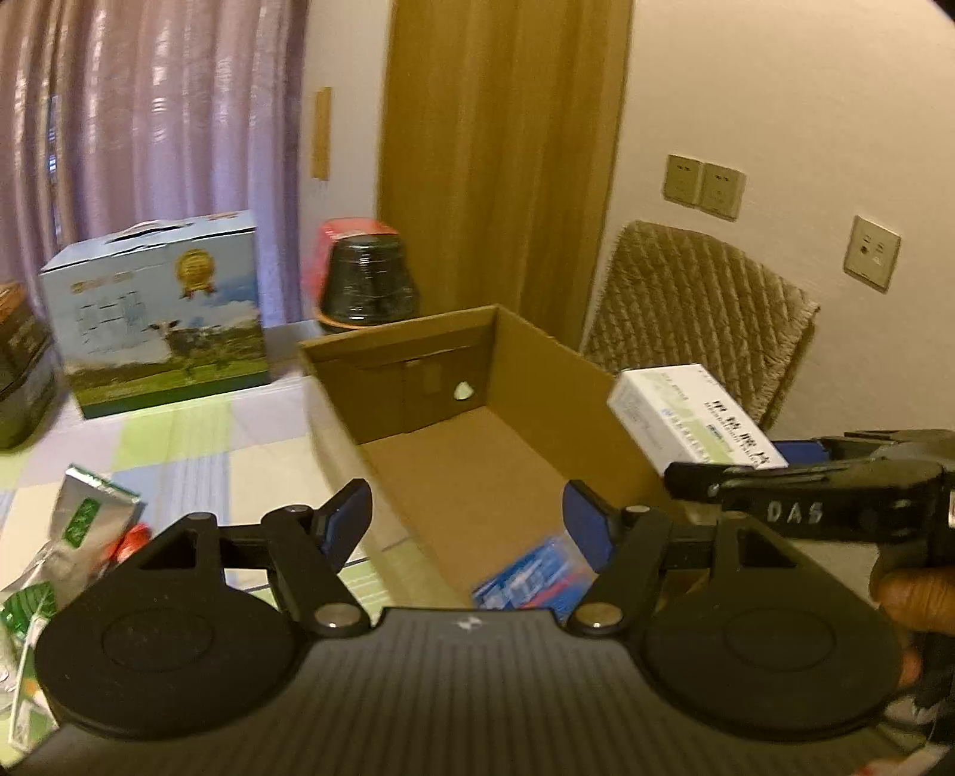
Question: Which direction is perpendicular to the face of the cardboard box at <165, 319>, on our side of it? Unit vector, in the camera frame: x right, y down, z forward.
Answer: [0.48, 0.52, -0.71]

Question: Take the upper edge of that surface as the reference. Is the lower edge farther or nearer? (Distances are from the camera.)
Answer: farther

